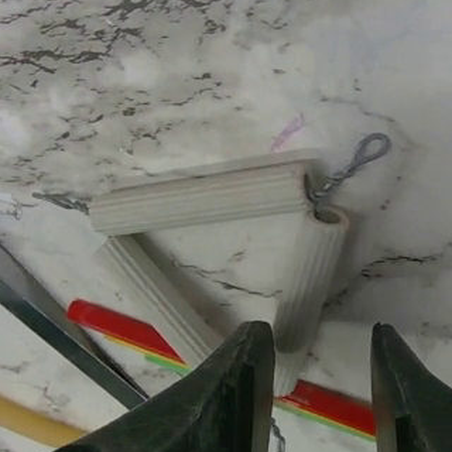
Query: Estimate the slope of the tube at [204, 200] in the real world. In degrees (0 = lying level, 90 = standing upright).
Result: 1°.
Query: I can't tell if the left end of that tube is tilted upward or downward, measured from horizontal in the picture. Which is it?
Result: Down.
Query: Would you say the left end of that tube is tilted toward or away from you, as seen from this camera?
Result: Away.
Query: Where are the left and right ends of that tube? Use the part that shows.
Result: [89, 219] and [311, 181]
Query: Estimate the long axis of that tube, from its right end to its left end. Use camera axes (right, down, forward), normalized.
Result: (-0.89, 0.14, 0.44)
